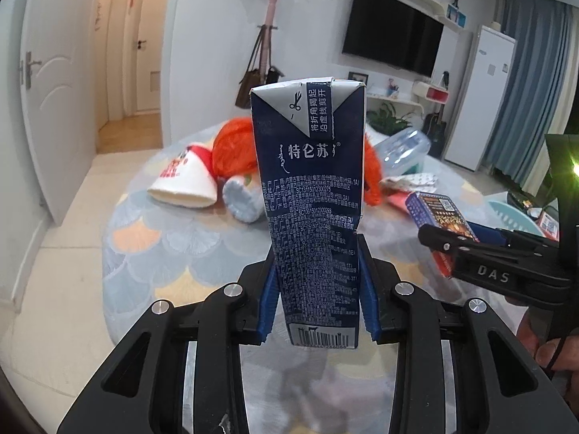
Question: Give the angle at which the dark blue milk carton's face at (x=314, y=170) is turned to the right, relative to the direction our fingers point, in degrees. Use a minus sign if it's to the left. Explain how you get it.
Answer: Normal (right, down, forward): (-0.15, 0.42, -0.90)
Fingers: (0.11, -0.40, 0.91)
Result: -2

